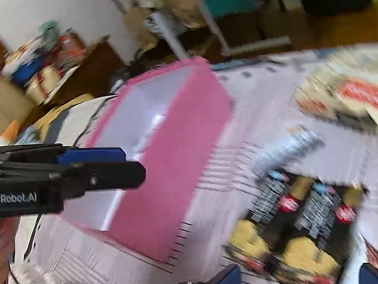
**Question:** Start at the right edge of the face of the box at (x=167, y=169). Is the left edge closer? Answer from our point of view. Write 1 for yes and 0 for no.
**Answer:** 1

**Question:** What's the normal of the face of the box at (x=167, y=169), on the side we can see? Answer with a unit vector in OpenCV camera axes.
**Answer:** x=0.71, y=-0.04, z=-0.71

